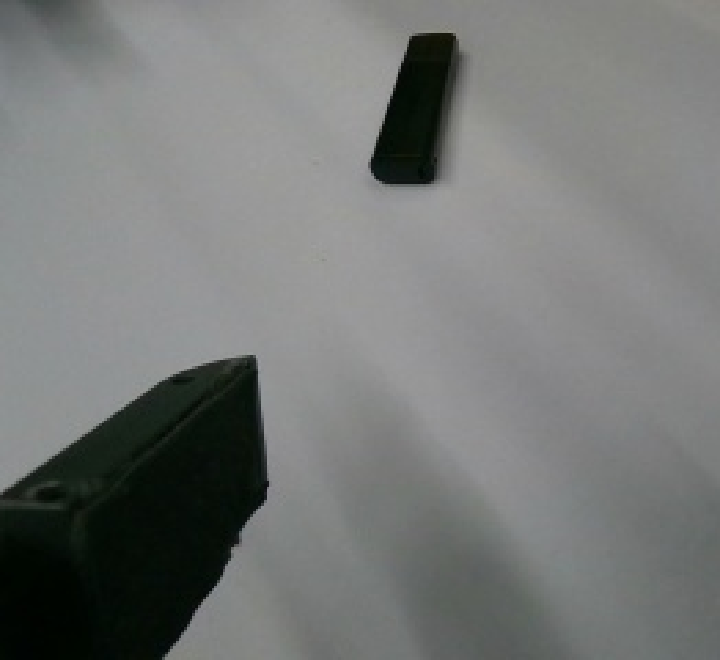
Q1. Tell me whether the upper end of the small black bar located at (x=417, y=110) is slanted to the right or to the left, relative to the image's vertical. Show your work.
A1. Ends: upper (x=436, y=28); lower (x=398, y=186)
Result: Right.

